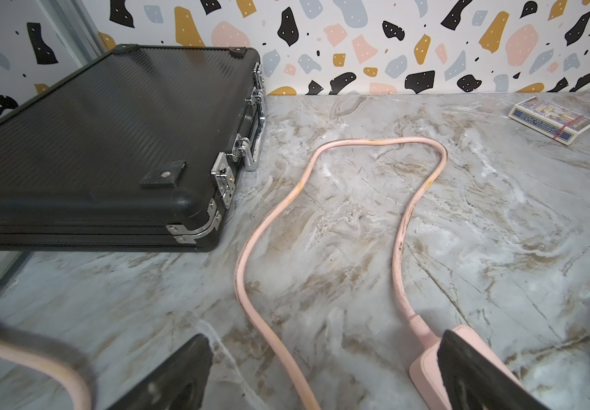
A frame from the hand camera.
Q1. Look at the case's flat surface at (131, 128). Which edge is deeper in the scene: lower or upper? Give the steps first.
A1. Normal (right, down, forward): [-0.06, -0.68, -0.73]
Result: Upper

